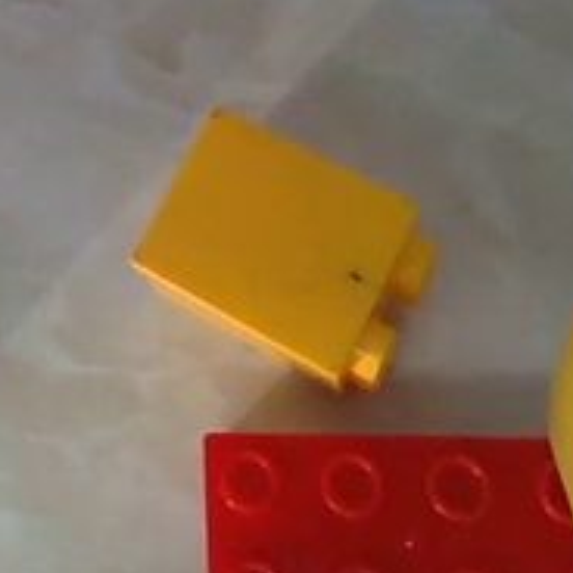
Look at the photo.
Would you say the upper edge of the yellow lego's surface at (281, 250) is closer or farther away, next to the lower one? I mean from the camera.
farther away
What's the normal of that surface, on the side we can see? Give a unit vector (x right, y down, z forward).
[-0.07, -0.18, -0.98]
